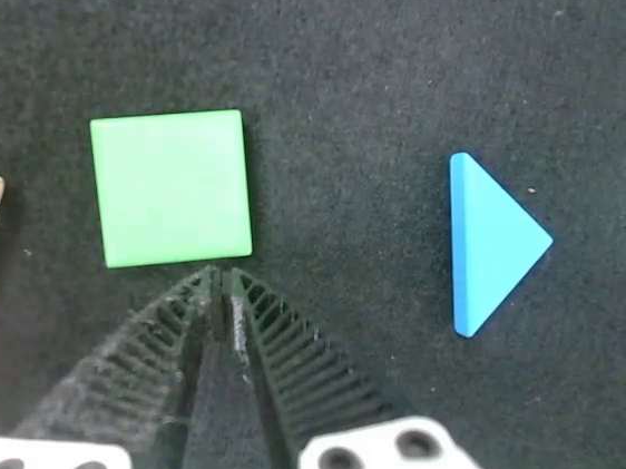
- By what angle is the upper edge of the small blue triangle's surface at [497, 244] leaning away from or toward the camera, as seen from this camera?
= 6 degrees toward
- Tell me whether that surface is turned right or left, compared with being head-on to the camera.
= right
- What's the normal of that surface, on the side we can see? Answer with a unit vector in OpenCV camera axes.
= [0.16, 0.07, -0.98]
